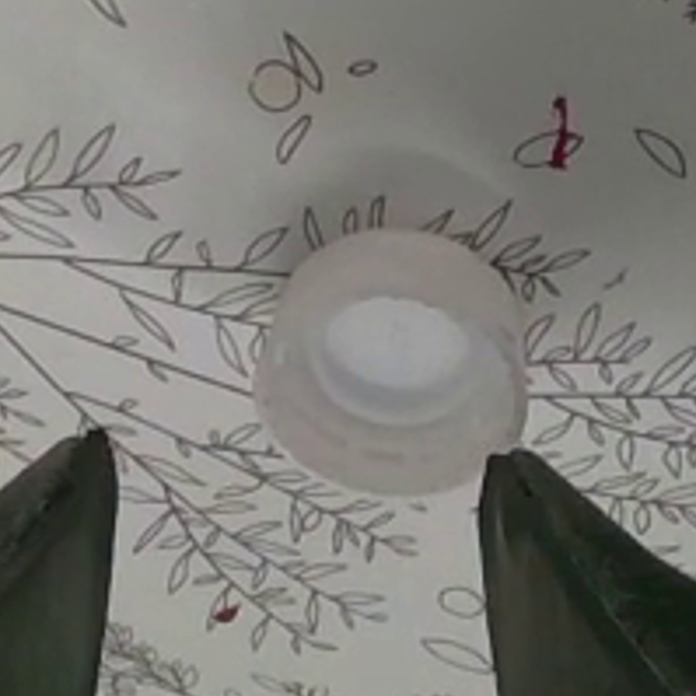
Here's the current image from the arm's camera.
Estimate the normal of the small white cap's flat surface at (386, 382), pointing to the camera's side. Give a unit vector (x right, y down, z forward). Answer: [-0.01, 0.27, -0.96]
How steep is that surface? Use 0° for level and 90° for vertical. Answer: 22 deg
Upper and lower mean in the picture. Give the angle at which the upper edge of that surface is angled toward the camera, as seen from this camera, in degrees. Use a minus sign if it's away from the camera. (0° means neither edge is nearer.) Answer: 17
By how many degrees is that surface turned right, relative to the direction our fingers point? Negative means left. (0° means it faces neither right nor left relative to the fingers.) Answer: -2
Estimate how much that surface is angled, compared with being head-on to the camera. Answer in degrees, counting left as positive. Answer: -1
